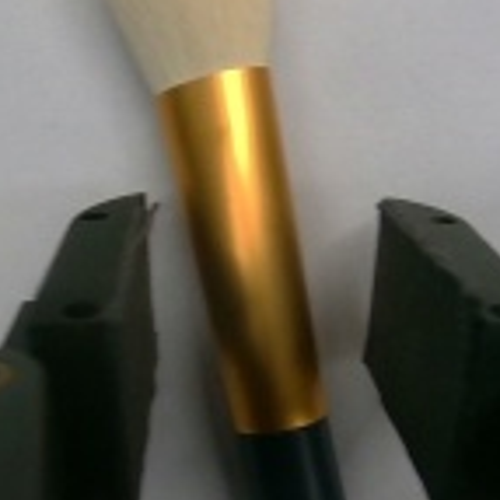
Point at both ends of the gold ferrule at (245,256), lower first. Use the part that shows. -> (283,430) and (206,75)
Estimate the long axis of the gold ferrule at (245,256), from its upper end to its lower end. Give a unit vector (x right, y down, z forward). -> x=0.21, y=0.97, z=-0.09
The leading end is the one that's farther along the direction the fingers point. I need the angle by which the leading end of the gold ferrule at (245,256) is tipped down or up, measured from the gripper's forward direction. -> up by 73 degrees
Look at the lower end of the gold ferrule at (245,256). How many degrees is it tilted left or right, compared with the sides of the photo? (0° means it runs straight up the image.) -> right by 12 degrees
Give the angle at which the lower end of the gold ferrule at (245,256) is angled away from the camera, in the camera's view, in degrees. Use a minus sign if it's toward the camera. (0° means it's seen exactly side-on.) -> -5
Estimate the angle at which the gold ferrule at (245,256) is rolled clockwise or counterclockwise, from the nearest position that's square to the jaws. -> counterclockwise by 13 degrees
